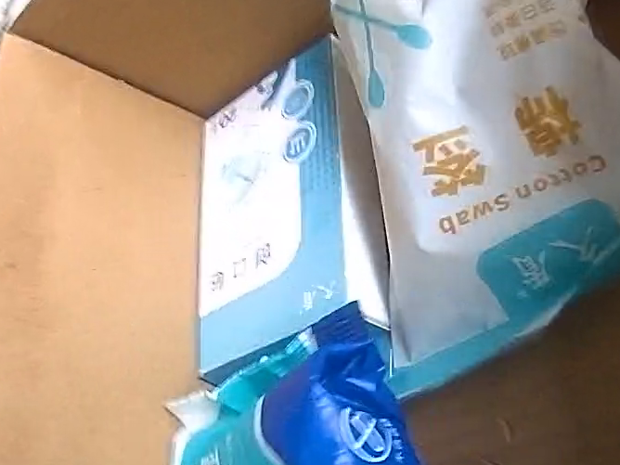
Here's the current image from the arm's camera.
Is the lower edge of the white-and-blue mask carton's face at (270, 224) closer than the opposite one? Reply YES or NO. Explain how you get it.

Normal (right, down, forward): x=-0.69, y=-0.34, z=-0.64
Result: YES

